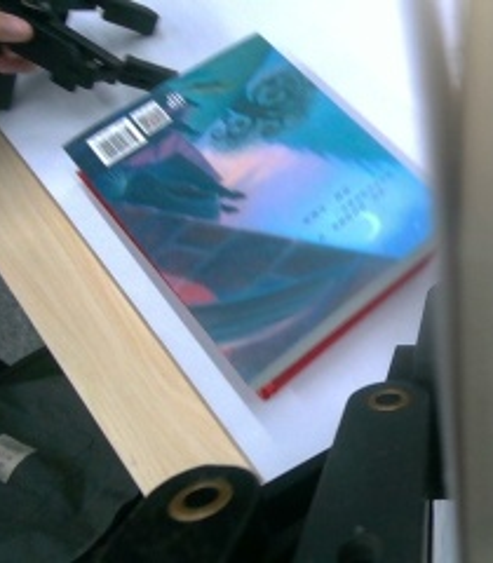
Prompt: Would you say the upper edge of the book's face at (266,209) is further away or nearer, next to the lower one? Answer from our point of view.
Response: further away

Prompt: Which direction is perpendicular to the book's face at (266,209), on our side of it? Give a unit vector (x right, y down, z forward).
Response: x=-0.37, y=-0.40, z=-0.84

